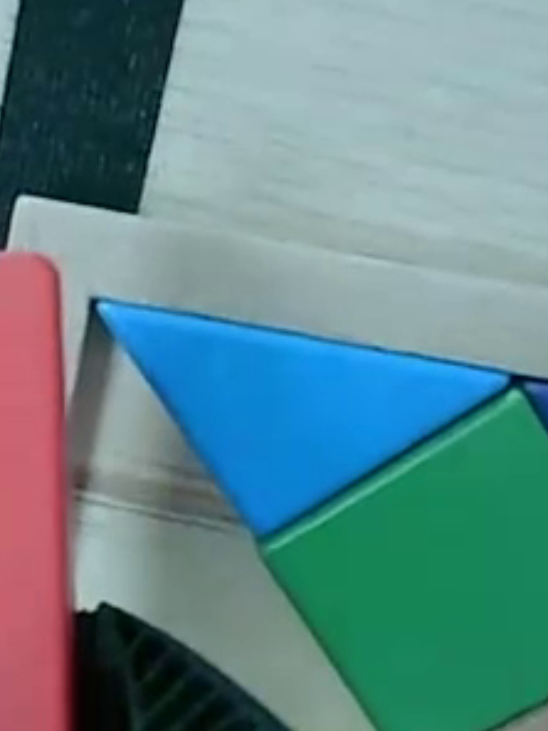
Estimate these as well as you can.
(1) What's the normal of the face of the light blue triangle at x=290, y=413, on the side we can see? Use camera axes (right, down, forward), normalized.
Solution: (0.02, 0.07, -1.00)
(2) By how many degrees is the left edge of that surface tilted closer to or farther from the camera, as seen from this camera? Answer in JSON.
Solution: {"direction": "closer", "degrees": 2}
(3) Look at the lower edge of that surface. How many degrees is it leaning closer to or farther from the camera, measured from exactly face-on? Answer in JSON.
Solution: {"direction": "farther", "degrees": 6}
